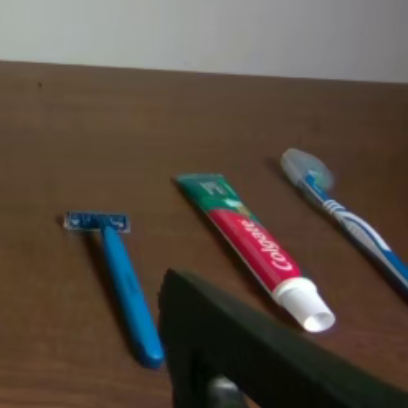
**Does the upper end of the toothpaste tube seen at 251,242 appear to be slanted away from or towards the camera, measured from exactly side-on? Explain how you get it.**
Ends: upper 189,168; lower 325,329
Axis, lower to upper (right, down, forward): x=-0.38, y=-0.56, z=0.74
Result: Away

